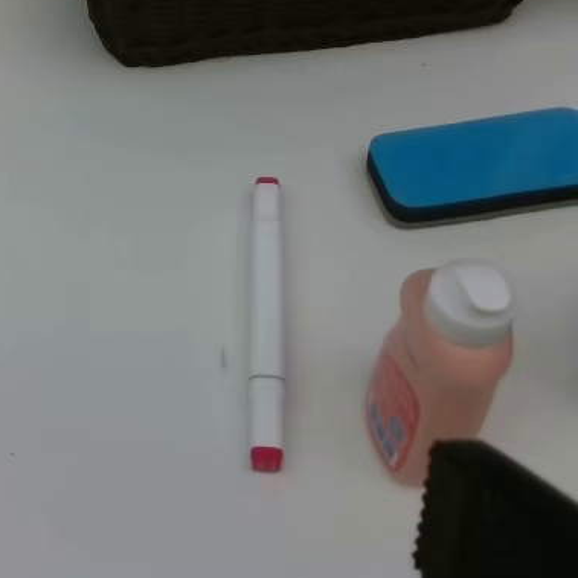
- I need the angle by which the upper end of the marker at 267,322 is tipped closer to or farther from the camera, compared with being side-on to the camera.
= Farther by 36 degrees
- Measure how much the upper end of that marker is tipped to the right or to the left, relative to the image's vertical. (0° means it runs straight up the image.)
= 0 degrees
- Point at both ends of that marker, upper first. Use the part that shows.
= 268,177 and 266,471
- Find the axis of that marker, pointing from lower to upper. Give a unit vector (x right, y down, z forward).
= [0.00, -0.79, 0.61]
